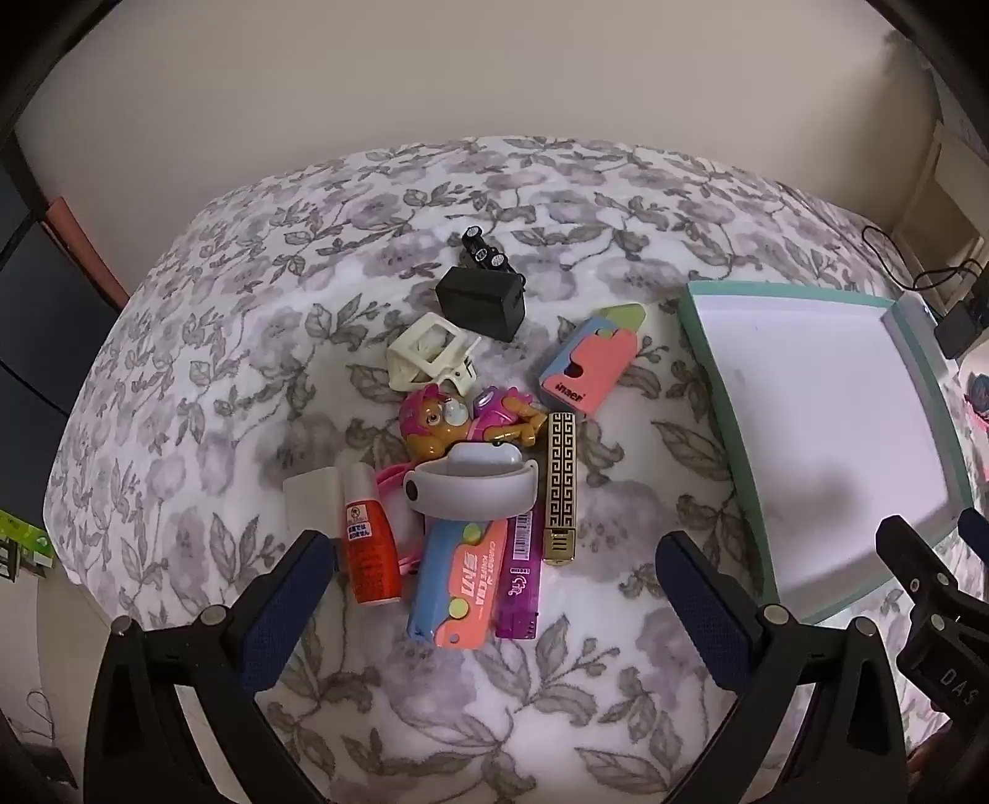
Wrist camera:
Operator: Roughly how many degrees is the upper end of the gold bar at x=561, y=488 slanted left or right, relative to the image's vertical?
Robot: Right by 1 degree.
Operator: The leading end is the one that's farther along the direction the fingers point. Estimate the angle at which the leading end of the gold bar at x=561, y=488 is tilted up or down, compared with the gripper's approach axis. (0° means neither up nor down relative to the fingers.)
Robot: Up by 51 degrees.
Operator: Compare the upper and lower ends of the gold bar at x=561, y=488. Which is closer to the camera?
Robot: The lower end.
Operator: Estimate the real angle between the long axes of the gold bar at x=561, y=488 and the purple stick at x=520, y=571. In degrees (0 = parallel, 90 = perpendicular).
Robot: 3 degrees.
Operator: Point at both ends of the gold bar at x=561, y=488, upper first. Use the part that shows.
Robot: x=561, y=412 and x=558, y=565
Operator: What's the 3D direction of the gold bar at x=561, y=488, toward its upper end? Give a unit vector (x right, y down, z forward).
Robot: (0.07, -0.88, 0.46)
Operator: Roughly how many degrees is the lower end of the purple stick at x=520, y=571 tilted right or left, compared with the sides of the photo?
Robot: Left by 7 degrees.
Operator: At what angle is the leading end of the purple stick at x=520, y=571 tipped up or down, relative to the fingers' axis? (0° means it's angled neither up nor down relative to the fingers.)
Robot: Up by 51 degrees.
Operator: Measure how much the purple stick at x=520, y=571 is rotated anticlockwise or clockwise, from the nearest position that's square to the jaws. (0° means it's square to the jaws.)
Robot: Clockwise by 9 degrees.
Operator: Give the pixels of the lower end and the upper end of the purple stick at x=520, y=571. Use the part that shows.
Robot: x=511, y=640 and x=528, y=502
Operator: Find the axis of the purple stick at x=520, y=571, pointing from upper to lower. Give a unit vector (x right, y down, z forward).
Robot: (-0.13, 0.88, -0.46)
